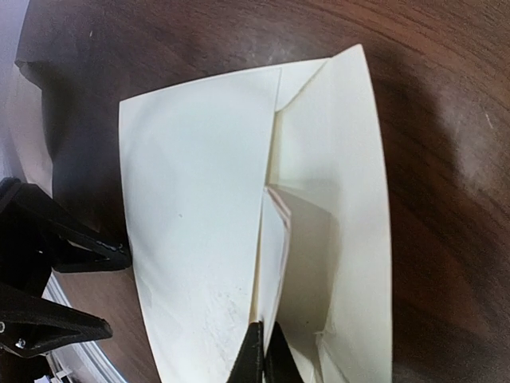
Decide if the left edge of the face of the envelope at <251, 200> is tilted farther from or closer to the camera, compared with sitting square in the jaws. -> Farther
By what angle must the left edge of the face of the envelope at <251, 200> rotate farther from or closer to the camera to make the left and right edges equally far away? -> Turn it 33° closer to the camera
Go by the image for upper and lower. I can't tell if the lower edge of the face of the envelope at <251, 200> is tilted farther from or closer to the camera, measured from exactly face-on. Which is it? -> Farther
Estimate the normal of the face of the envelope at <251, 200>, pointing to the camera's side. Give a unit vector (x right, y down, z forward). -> x=-0.52, y=0.14, z=-0.84
